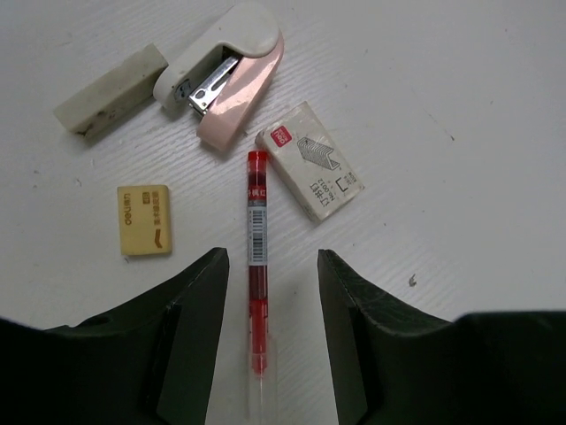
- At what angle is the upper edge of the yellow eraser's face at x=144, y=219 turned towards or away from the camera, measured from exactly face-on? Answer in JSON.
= {"direction": "away", "degrees": 2}
